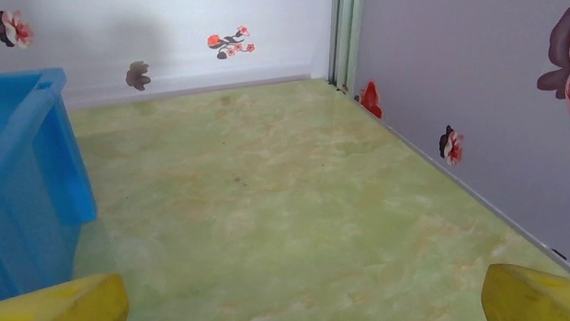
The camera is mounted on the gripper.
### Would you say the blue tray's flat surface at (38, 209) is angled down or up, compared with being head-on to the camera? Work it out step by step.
Normal (right, down, forward): (0.94, -0.10, 0.31)
Result: up

